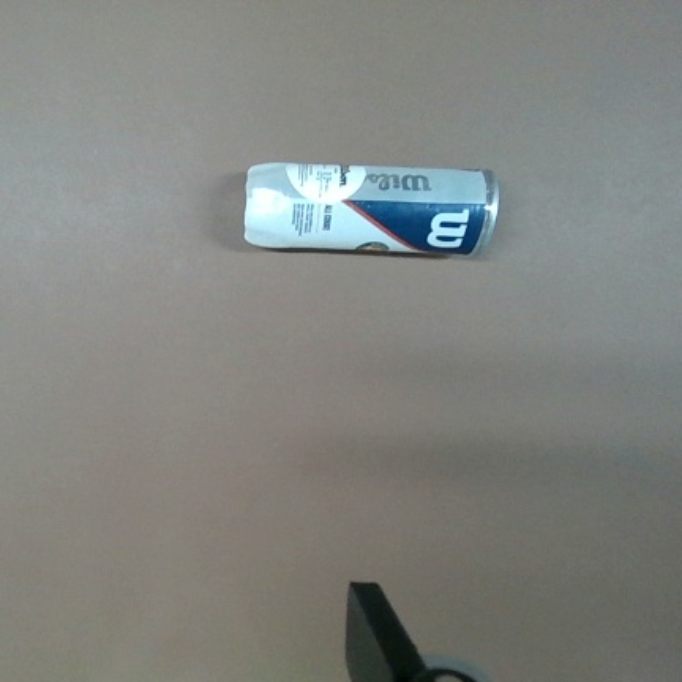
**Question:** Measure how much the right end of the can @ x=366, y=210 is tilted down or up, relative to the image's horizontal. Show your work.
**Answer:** Ends: right x=496, y=215; left x=245, y=206
Result: down by 2°

